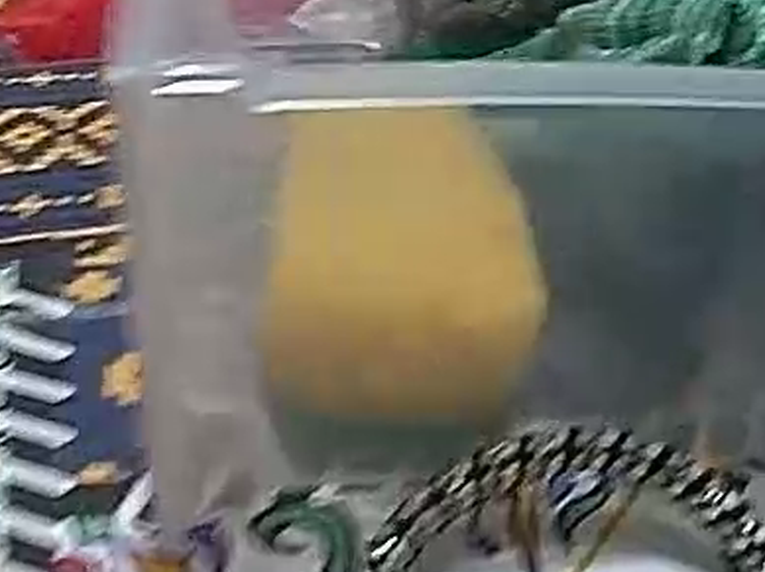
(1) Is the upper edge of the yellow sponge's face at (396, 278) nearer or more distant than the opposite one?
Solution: Nearer.
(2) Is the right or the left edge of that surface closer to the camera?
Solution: Left.
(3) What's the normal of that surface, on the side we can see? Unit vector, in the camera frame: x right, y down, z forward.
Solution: (0.17, 0.69, -0.70)
